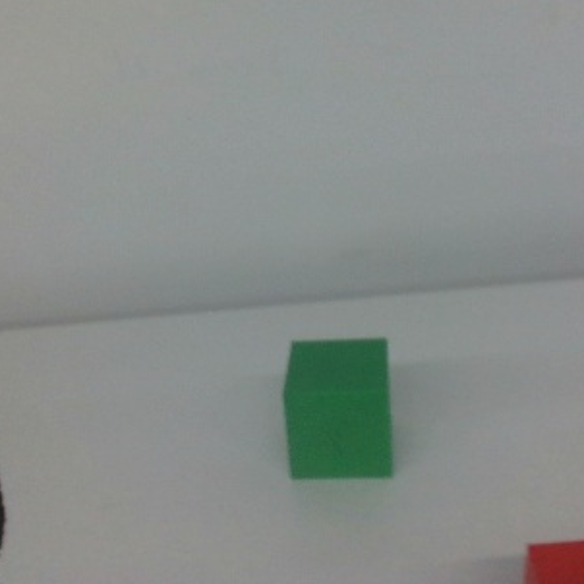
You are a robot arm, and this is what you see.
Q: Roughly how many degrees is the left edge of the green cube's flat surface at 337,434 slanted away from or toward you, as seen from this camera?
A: 0 degrees
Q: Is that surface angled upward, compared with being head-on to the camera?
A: nope
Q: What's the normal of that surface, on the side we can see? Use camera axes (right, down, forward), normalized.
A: [-0.04, 0.48, -0.88]
